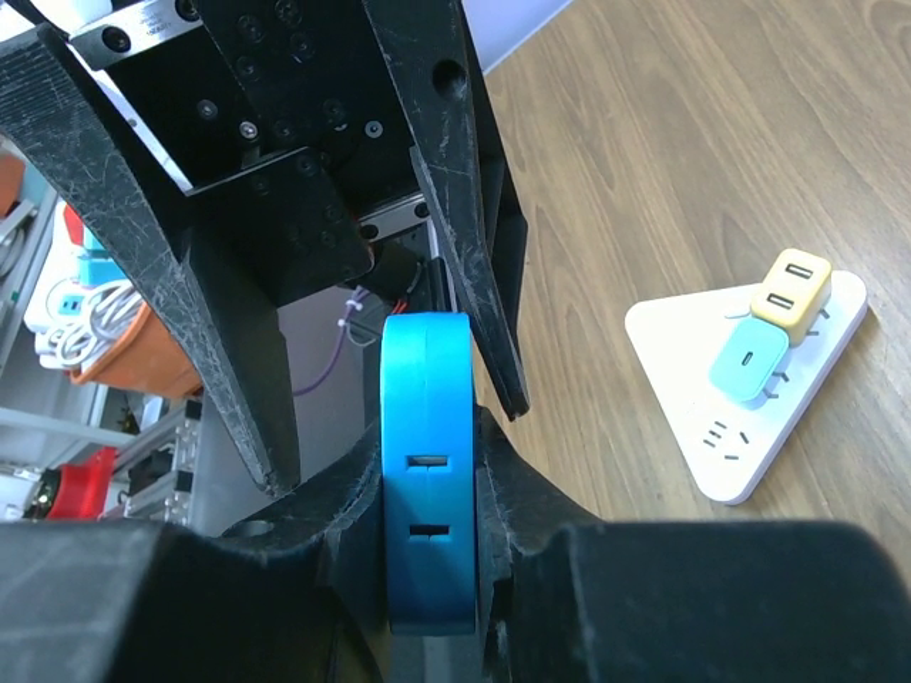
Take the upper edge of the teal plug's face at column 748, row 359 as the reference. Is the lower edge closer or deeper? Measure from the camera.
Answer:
Closer
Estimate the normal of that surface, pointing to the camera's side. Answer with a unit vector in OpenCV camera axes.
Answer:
(-0.53, -0.23, -0.81)
